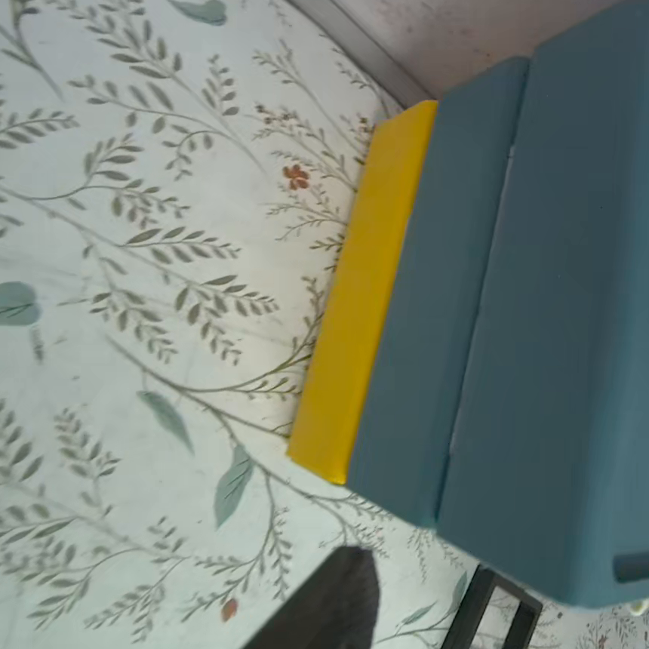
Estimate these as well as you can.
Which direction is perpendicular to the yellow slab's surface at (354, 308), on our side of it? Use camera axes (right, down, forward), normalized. (-0.89, -0.24, -0.39)
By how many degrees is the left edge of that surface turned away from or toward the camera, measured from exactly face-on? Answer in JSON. {"direction": "away", "degrees": 63}
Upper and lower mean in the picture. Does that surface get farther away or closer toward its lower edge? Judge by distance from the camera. closer
